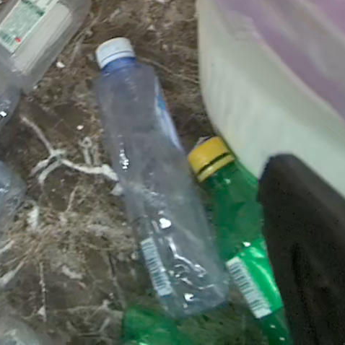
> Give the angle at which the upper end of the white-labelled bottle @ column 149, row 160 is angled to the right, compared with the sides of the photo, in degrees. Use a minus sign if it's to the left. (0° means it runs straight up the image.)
-18
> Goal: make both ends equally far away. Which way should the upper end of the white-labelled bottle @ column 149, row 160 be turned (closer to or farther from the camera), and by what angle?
Turn it closer to the camera by 10°.
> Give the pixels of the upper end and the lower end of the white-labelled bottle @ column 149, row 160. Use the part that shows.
column 110, row 39 and column 197, row 313
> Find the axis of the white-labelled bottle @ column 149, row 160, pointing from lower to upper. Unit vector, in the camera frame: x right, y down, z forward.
x=-0.31, y=-0.94, z=0.14
